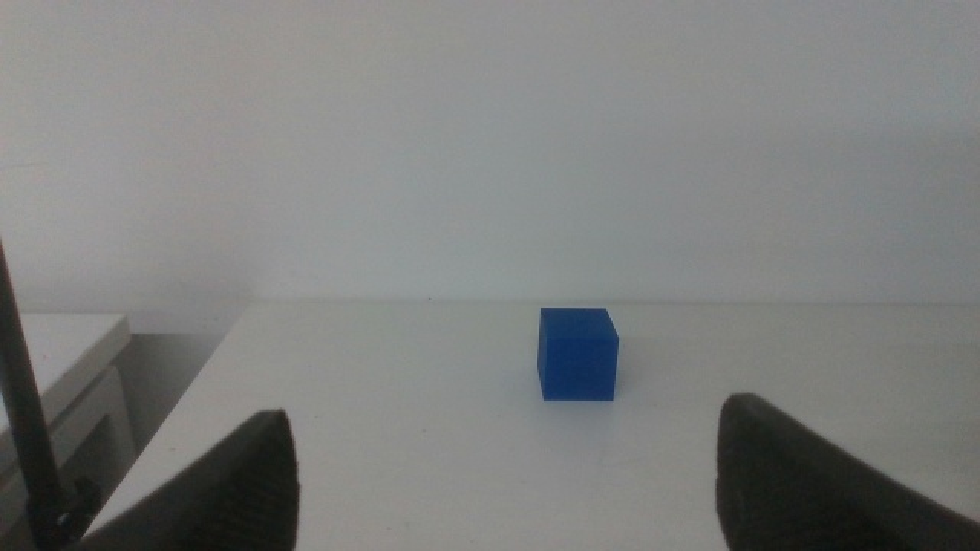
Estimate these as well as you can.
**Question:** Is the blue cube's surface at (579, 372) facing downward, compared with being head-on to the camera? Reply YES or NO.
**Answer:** YES

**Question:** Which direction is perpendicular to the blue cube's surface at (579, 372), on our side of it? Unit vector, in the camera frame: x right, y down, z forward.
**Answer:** (0.00, 0.44, -0.90)

